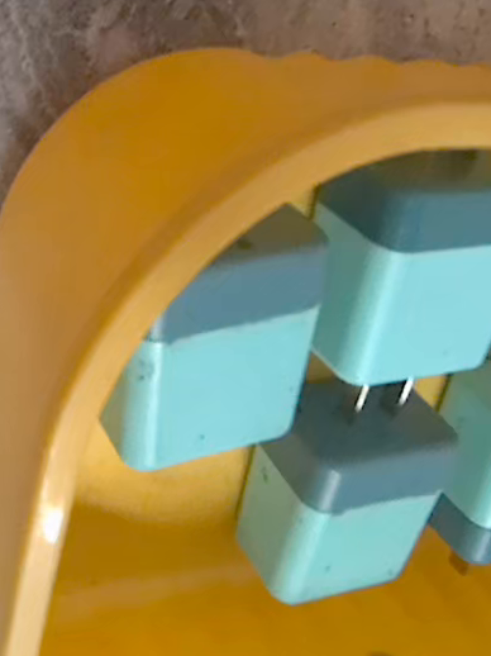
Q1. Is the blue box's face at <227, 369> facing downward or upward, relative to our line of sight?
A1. Downward

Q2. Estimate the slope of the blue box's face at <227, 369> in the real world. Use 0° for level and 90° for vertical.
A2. 5 deg

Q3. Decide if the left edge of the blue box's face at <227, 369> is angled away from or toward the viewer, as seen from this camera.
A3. Toward the viewer

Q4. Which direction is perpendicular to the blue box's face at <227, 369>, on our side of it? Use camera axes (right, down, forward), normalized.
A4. [0.50, 0.60, -0.63]

